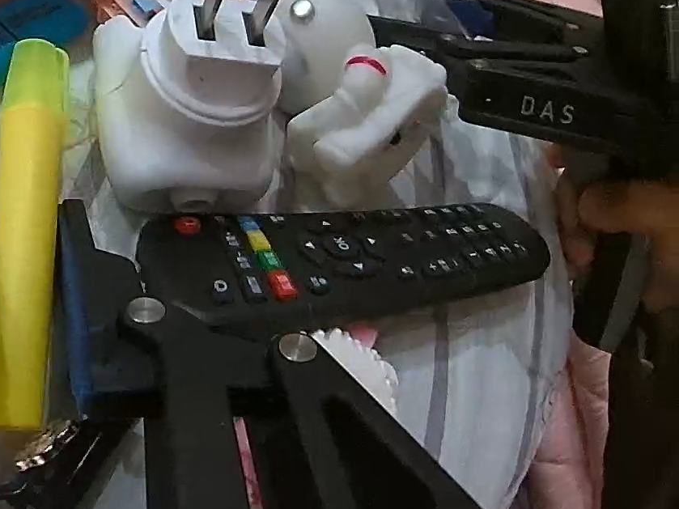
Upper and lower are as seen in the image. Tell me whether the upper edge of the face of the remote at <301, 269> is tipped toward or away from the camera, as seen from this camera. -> away
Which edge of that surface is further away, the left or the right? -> right
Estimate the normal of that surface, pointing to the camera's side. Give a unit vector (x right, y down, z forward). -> (0.32, -0.80, -0.51)
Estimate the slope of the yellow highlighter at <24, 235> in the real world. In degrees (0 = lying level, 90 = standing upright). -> 4°
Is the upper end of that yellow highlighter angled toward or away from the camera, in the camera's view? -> away
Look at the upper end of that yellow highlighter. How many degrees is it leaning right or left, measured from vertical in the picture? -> right by 3°
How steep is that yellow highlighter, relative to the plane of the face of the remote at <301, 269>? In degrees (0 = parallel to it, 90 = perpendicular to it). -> 36°
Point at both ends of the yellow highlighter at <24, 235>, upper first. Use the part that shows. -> <34, 39> and <12, 429>
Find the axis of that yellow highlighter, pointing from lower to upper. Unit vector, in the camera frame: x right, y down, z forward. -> (-0.21, -0.96, 0.20)
